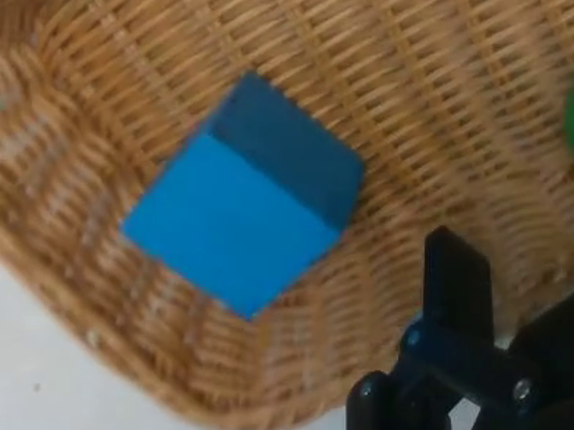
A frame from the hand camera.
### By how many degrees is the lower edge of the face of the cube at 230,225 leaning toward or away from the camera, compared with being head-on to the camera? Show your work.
Normal (right, down, forward): (-0.22, 0.50, -0.84)
Result: away by 32 deg

